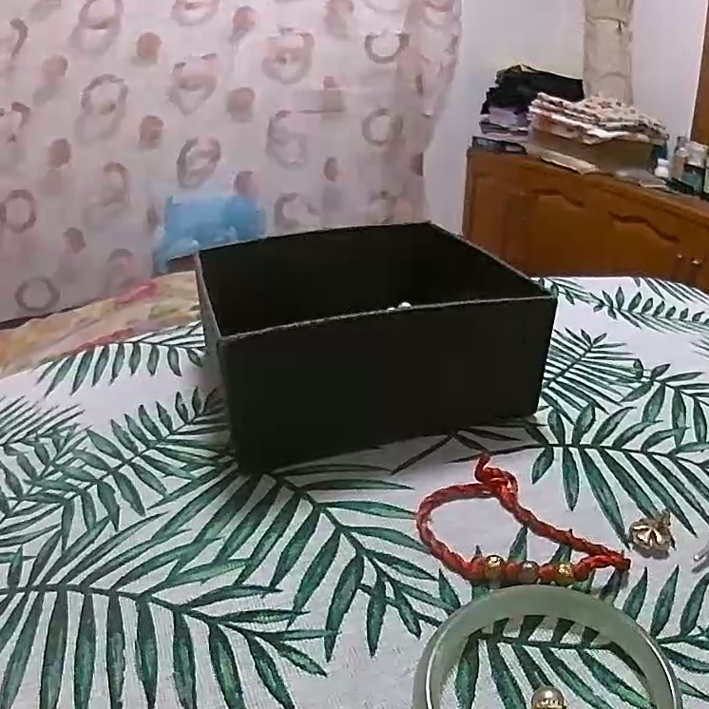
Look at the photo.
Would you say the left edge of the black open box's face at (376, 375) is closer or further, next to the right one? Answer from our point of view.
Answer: closer
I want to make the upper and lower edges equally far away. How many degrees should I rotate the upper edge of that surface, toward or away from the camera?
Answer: turn it away from the camera by 29 degrees
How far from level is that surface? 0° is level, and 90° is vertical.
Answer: 89 degrees
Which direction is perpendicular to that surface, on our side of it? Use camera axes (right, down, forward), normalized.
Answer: x=0.31, y=0.43, z=-0.85
